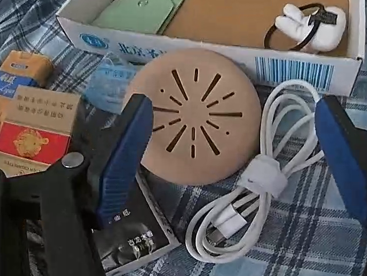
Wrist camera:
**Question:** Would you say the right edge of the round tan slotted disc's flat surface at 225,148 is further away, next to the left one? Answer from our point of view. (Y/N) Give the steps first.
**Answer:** Normal (right, down, forward): (0.10, -0.18, -0.98)
Result: Y

